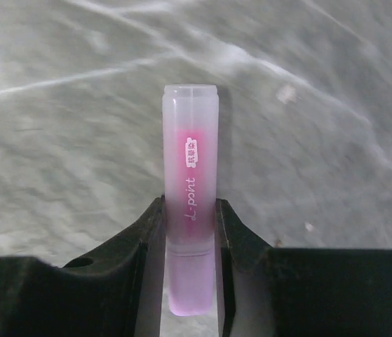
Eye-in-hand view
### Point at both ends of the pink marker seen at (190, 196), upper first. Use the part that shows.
(191, 84) and (190, 315)

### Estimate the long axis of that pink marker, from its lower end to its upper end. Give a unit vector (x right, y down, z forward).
[0.01, -0.96, -0.30]

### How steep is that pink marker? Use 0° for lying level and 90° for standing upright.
4°.

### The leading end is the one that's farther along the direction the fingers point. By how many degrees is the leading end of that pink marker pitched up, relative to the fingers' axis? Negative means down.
57

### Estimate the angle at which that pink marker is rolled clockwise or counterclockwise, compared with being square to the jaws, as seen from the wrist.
1° clockwise.

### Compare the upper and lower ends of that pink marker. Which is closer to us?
Upper.

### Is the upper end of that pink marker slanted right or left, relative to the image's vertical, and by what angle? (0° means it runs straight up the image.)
0°.

